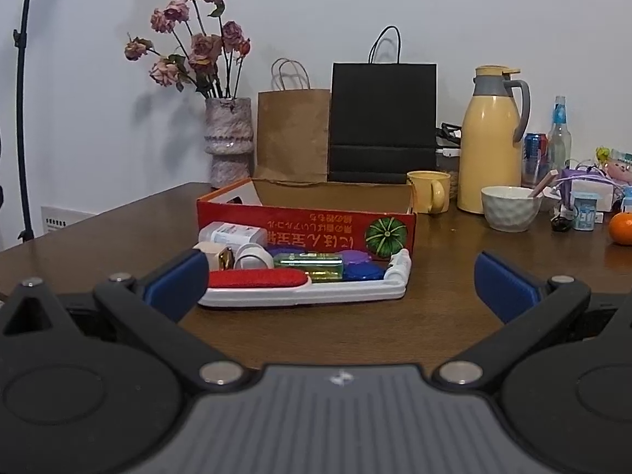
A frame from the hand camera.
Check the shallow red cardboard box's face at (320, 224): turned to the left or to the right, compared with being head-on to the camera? left
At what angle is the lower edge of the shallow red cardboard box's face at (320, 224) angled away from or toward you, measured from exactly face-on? away by 16°
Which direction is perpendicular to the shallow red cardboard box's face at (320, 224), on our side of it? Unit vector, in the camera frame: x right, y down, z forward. x=-0.23, y=0.29, z=-0.93
